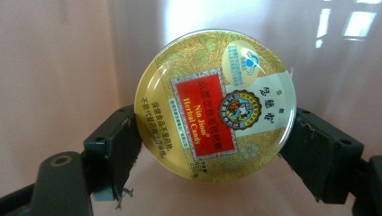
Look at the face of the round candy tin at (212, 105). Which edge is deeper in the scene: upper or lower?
Lower.
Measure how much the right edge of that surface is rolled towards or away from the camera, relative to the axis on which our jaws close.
3 deg towards.
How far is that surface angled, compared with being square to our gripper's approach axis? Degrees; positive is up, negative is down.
1
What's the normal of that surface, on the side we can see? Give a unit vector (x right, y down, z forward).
(-0.05, 0.30, -0.95)
